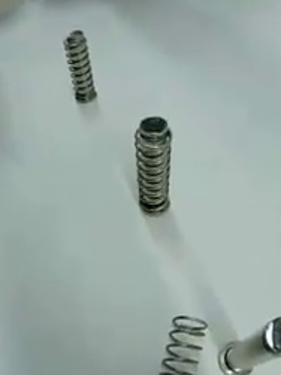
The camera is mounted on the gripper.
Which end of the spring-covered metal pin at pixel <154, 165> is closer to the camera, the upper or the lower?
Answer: upper
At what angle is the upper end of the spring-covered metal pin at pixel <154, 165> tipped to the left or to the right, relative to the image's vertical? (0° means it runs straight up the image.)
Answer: 0 degrees
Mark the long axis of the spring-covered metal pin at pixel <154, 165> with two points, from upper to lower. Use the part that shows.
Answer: <153, 117> and <154, 214>
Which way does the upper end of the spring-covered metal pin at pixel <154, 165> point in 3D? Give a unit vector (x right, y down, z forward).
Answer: [-0.04, -0.62, -0.78]
